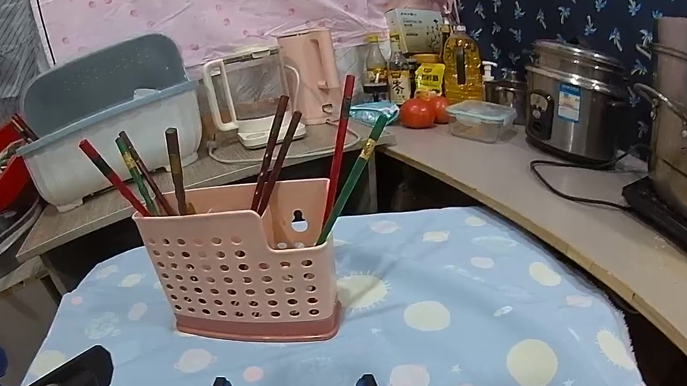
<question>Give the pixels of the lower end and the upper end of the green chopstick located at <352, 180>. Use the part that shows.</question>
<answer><318, 246> and <385, 114></answer>
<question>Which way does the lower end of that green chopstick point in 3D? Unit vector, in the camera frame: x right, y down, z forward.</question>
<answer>(-0.43, 0.85, 0.31)</answer>
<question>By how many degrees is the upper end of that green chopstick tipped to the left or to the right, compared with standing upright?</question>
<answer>To the right by 30 degrees</answer>
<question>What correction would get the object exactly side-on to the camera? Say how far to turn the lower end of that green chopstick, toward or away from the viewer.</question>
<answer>Turn it toward the viewer by 16 degrees</answer>
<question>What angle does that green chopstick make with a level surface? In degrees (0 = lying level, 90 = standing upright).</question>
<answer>60 degrees</answer>
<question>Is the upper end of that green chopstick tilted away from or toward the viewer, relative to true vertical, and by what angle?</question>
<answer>Away from the viewer by 3 degrees</answer>
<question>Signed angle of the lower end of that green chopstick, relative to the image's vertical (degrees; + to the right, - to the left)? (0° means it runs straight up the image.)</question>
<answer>-27</answer>
